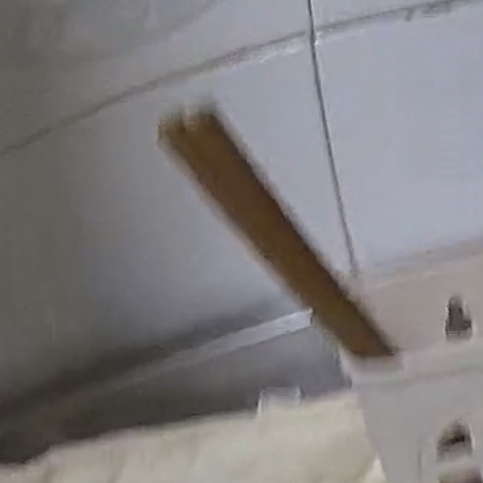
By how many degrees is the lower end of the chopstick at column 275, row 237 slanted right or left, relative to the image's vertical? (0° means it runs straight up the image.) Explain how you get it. Ends: lower column 383, row 363; upper column 175, row 109
Result: 39 degrees right
